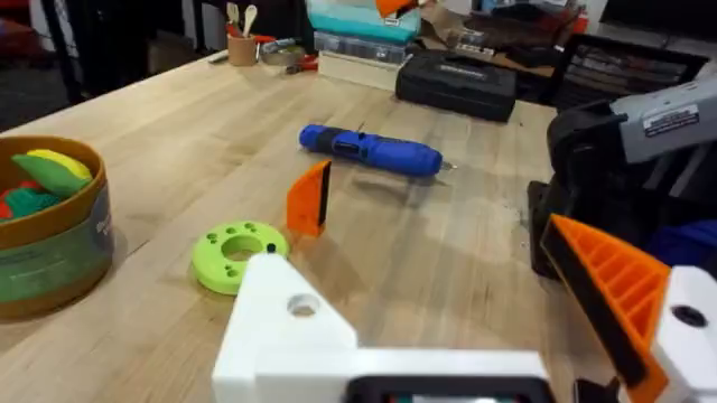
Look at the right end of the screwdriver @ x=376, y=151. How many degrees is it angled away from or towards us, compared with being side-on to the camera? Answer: 11° towards.
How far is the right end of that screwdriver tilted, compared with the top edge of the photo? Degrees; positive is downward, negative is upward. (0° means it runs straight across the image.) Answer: 13
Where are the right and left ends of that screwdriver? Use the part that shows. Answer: x=452, y=169 and x=300, y=133
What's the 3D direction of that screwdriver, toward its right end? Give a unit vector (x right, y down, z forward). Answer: [0.95, 0.25, -0.20]
